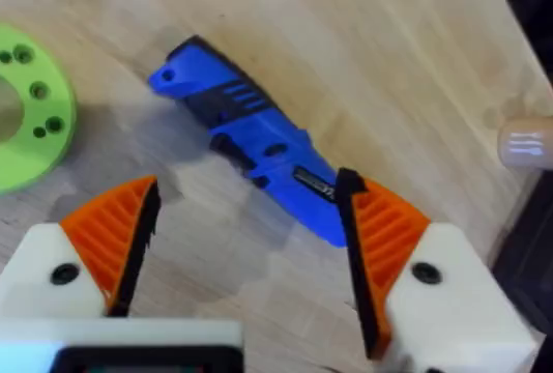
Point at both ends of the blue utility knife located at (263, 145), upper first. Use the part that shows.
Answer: (175, 48) and (350, 240)
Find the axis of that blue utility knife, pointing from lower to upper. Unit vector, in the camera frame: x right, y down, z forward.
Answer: [-0.63, -0.67, -0.39]
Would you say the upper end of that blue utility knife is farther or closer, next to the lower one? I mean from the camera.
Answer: closer
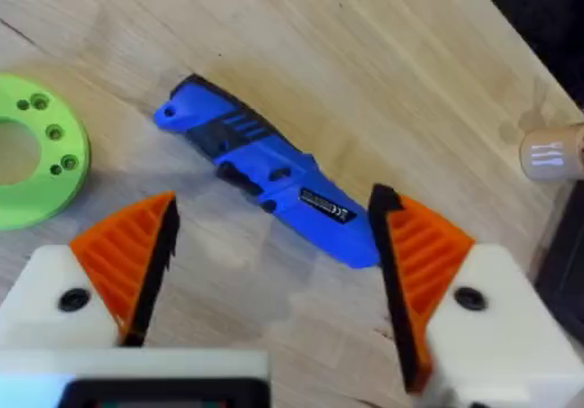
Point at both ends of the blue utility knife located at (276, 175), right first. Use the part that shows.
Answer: (378, 262) and (174, 89)
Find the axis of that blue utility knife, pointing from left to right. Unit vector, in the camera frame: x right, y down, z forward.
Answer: [0.74, 0.62, 0.28]
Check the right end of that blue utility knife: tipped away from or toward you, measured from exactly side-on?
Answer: away
